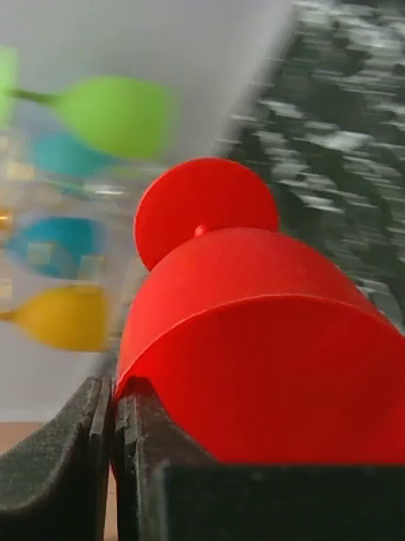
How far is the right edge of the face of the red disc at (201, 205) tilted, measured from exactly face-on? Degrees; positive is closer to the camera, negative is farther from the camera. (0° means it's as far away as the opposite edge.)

-4

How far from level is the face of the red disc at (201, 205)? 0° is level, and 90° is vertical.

61°

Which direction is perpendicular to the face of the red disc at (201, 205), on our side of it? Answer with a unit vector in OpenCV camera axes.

x=0.07, y=0.15, z=-0.99

